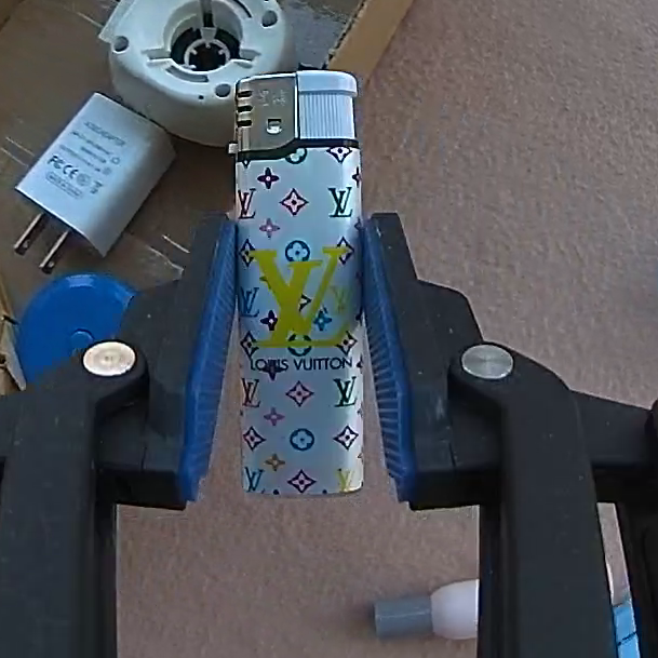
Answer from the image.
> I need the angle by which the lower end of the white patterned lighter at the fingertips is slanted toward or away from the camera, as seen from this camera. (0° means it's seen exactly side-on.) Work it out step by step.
Ends: lower column 308, row 495; upper column 290, row 72
Axis, upper to lower (right, down, forward): x=0.04, y=0.98, z=0.18
Result: away by 7 deg
